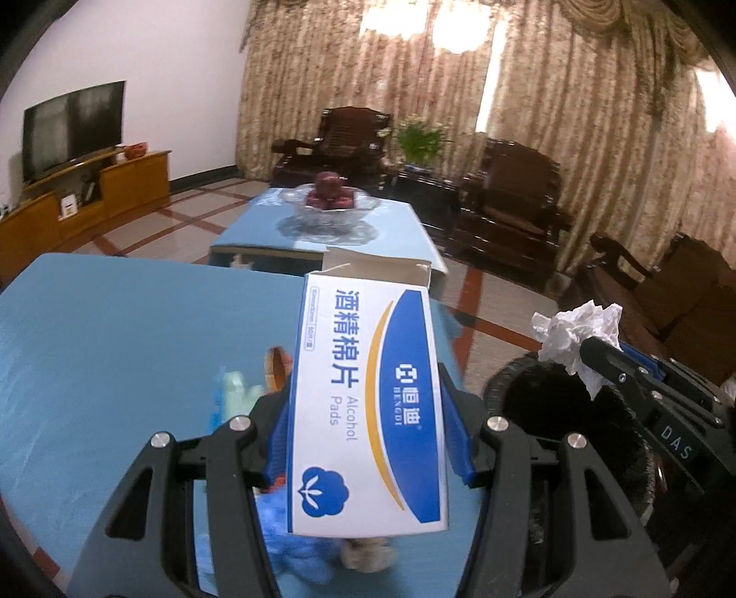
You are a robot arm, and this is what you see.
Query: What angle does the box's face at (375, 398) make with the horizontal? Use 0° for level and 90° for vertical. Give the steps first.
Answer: Normal (right, down, forward): [0.11, -0.57, -0.81]
Up: [0.14, -0.82, -0.56]
Result: 21 degrees
